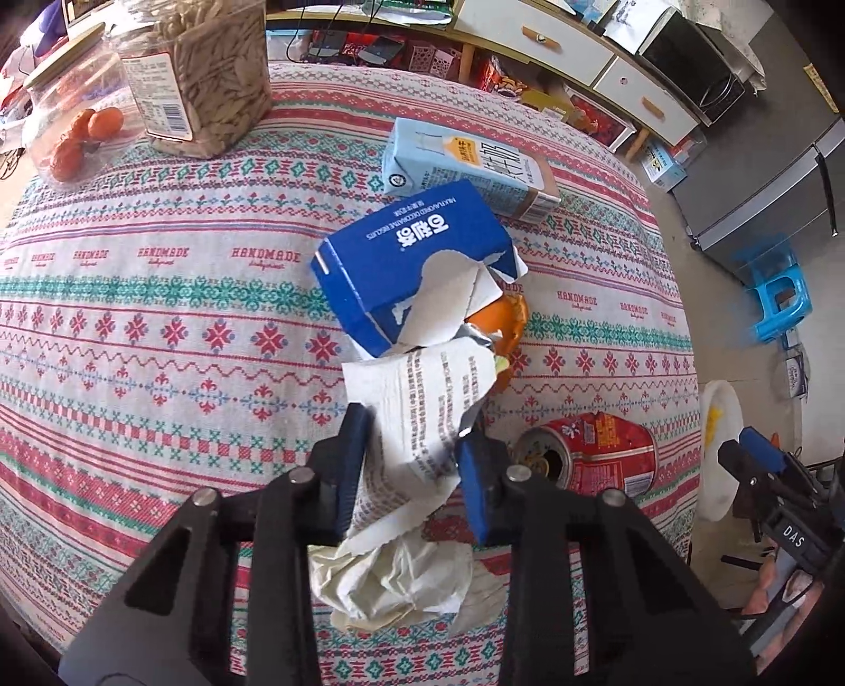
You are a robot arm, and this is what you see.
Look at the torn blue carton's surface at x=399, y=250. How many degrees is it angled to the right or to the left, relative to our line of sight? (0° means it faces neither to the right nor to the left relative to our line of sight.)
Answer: right by 7°
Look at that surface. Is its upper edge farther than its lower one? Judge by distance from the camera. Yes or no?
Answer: yes
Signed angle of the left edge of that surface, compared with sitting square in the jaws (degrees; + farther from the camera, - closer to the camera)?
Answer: -6
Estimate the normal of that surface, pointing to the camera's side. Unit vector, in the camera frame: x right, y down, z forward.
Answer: (0.16, -0.37, -0.91)
